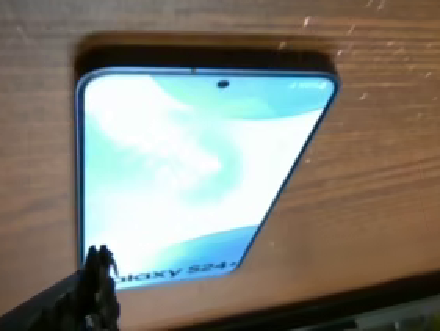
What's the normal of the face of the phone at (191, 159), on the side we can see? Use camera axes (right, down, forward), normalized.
(0.16, 0.84, -0.52)
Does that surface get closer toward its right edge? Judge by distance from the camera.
No
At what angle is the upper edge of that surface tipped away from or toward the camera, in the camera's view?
Toward by 57°
